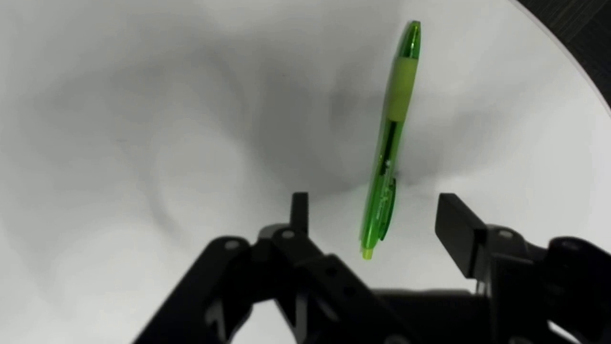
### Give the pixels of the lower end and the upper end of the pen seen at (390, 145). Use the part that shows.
(368, 260) and (413, 20)

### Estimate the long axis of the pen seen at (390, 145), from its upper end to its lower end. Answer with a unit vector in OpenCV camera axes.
x=-0.09, y=0.92, z=0.38

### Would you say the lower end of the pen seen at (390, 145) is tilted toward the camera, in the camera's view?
nope

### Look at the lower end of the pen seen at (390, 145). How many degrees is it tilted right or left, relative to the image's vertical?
11 degrees left

